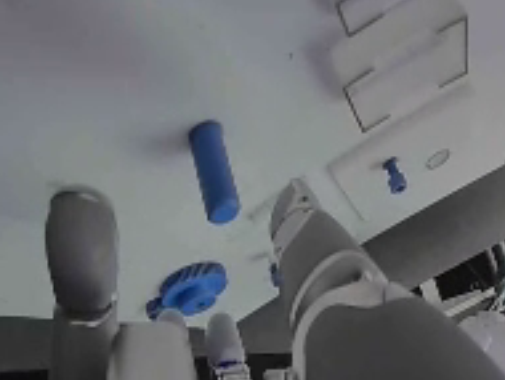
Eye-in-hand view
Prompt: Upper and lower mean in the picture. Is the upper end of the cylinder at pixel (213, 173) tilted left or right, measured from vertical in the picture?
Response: left

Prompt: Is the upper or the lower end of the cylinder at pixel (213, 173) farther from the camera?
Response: upper

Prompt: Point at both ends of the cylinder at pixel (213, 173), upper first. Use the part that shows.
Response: (201, 123) and (226, 223)

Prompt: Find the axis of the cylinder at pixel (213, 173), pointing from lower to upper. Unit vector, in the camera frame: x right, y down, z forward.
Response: [-0.29, -0.84, 0.46]

